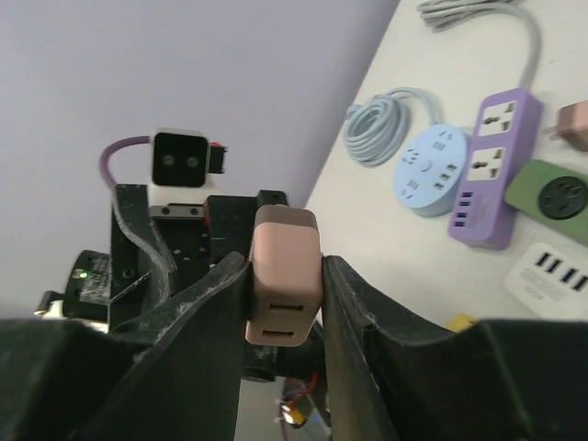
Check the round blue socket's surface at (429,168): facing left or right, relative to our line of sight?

Left

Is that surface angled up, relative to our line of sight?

Yes

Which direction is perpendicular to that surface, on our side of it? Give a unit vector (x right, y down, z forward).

[-0.84, -0.31, -0.44]

